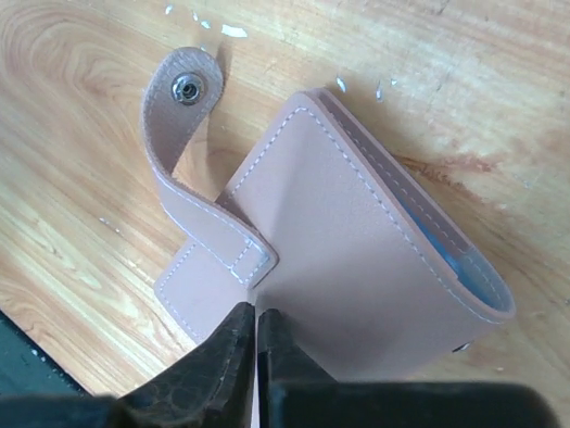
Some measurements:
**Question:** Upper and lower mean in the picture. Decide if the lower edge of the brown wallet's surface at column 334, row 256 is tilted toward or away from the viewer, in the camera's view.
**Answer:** Away.

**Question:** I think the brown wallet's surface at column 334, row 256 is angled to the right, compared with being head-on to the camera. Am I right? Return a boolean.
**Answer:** False

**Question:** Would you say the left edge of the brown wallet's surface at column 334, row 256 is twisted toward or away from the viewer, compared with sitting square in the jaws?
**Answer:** Away.

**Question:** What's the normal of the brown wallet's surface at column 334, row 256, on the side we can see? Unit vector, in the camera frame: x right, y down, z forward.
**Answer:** (-0.59, 0.21, -0.78)

